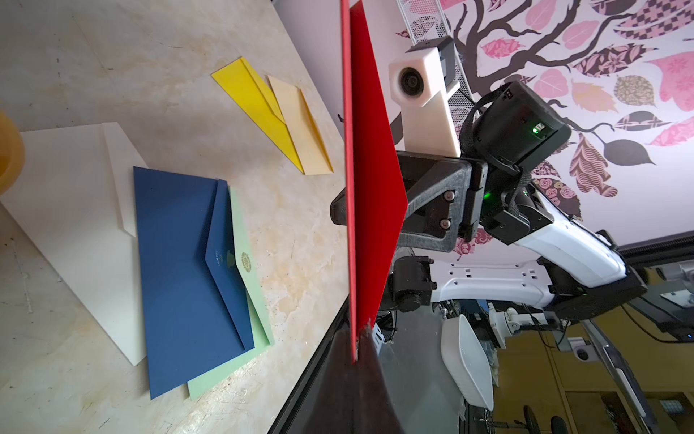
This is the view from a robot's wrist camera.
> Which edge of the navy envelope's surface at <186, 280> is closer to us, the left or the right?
left
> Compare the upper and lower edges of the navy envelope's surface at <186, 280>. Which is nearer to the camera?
lower
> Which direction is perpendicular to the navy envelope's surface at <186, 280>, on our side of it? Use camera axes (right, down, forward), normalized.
[0.78, -0.36, -0.51]
